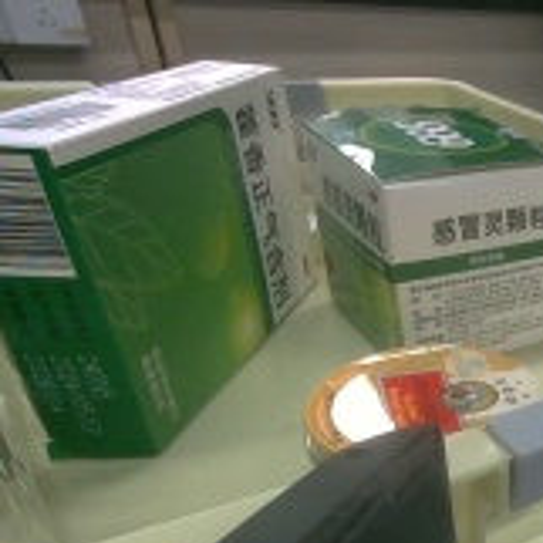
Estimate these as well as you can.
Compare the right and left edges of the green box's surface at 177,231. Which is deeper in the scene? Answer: The right edge
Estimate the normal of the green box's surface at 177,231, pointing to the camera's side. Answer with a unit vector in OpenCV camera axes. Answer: x=0.92, y=0.03, z=-0.39
